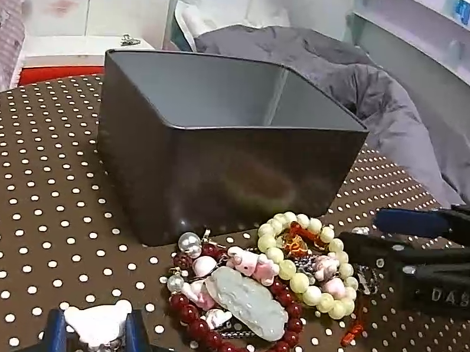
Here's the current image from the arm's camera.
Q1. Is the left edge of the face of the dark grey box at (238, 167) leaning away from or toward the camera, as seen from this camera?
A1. toward

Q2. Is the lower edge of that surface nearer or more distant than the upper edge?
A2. more distant

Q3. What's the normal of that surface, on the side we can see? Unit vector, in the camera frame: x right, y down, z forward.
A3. [0.50, 0.61, -0.61]

